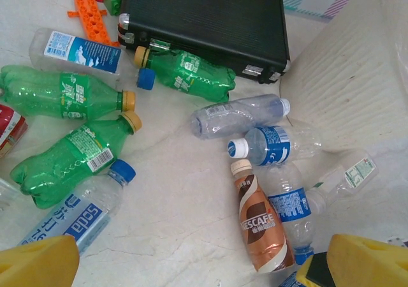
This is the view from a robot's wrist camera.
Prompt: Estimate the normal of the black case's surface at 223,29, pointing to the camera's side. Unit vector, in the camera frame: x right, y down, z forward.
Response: (0.34, -0.32, -0.88)

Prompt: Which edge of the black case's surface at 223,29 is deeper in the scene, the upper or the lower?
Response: the upper edge

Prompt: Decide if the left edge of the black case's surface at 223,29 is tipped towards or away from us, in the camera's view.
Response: towards us

